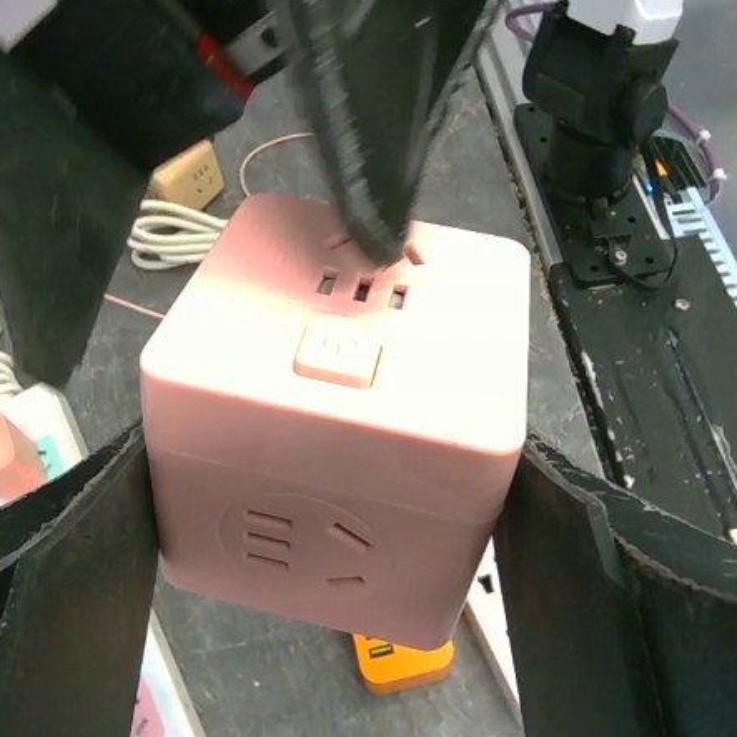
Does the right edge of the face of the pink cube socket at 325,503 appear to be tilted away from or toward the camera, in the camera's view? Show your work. Normal (right, down, forward): (-0.18, 0.60, -0.78)
Result: Toward the camera
